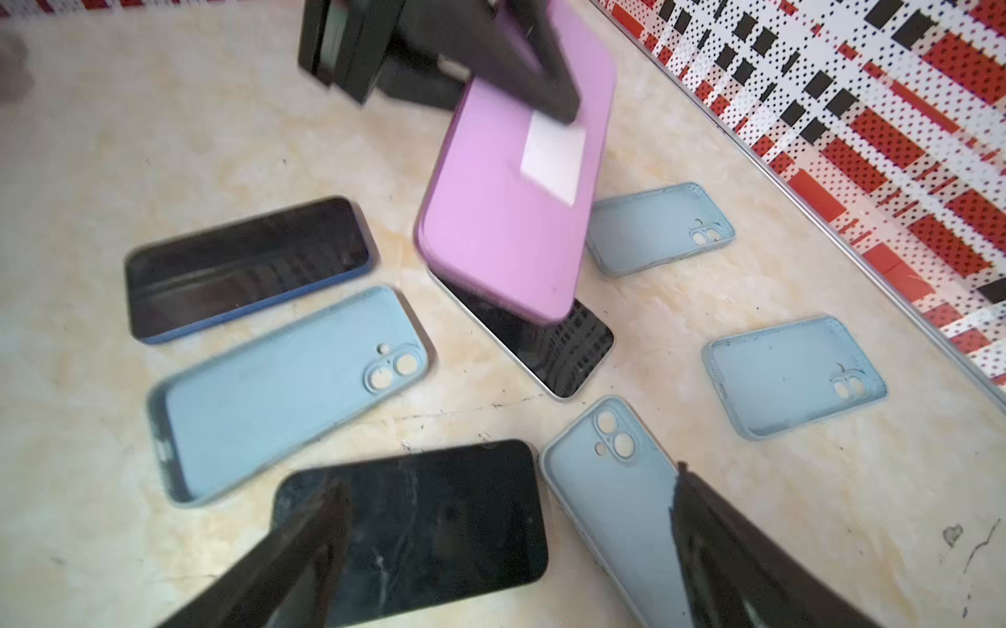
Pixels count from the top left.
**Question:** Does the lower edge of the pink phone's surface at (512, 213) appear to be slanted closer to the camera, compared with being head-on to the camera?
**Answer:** yes

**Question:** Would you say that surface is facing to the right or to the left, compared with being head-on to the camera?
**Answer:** right

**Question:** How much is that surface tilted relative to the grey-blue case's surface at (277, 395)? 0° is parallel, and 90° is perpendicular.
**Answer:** 30°

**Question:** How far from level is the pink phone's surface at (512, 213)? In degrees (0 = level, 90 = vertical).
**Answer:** 30°

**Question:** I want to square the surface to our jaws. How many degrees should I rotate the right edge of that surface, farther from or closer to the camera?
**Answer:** turn it closer to the camera by 33°

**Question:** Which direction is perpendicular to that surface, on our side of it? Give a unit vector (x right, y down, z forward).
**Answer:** (0.54, -0.12, -0.83)

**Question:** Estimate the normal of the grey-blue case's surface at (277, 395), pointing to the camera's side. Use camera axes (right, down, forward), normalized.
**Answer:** (0.14, -0.43, -0.89)

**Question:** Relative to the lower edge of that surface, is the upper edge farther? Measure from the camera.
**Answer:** yes

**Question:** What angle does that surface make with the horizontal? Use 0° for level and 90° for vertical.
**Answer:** 1°

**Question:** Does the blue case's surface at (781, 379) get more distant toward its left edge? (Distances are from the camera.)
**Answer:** no

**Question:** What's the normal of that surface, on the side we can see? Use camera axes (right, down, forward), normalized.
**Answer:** (0.14, -0.45, -0.88)

